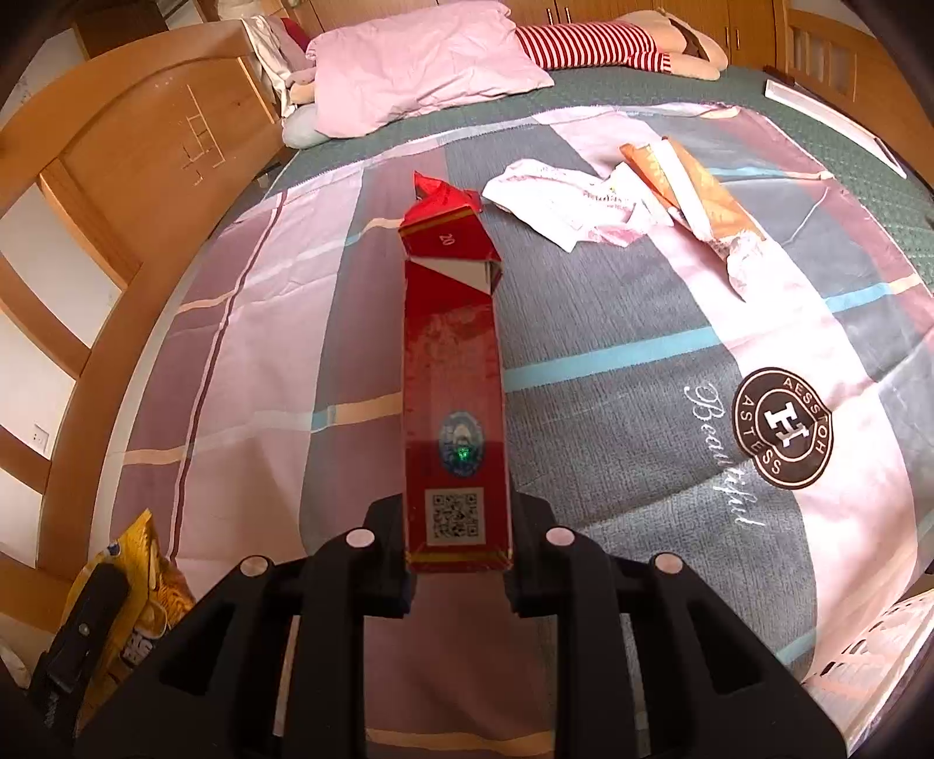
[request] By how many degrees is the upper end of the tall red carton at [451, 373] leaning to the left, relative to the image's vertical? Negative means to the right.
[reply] 2
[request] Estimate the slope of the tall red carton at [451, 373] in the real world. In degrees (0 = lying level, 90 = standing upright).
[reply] 16°
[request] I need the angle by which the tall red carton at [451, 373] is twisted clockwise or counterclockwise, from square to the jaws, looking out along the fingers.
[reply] 3° counterclockwise
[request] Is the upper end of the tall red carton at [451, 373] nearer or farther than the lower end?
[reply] farther
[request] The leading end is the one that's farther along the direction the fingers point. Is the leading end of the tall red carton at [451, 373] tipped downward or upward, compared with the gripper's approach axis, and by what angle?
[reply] 59° upward
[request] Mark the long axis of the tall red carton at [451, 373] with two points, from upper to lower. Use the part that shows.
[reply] [444, 174] and [461, 573]
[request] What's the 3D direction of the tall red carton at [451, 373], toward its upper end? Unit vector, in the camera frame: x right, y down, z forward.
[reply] [-0.05, -0.96, 0.27]
